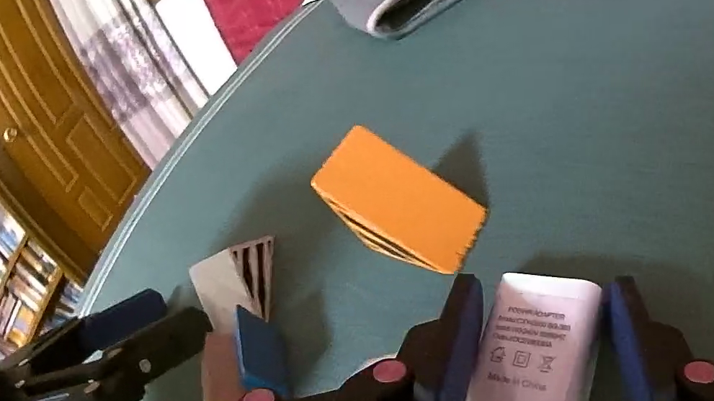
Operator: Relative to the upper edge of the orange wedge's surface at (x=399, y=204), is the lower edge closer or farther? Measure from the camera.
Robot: closer
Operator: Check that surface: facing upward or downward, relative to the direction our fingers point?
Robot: up
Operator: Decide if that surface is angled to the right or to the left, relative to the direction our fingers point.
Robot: right
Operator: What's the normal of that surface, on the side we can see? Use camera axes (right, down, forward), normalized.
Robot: x=0.07, y=-0.25, z=-0.97
